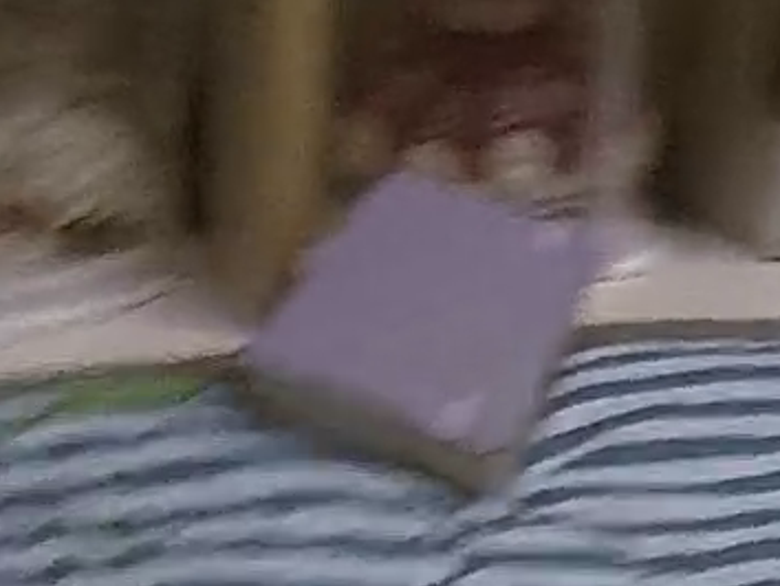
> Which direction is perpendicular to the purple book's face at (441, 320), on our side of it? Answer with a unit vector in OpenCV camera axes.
[0.09, -0.76, -0.64]
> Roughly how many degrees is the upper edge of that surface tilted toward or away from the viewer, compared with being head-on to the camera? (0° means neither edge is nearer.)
Away from the viewer by 49°
